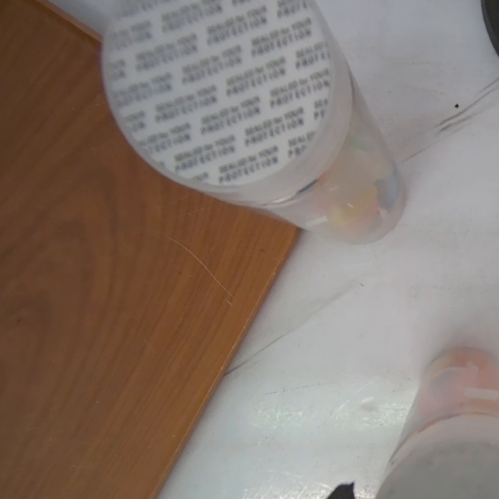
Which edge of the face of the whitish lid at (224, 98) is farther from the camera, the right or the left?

Left.

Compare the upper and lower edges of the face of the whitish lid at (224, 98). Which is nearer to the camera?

Lower.

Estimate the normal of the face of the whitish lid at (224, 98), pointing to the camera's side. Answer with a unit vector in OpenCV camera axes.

[-0.47, -0.07, -0.88]

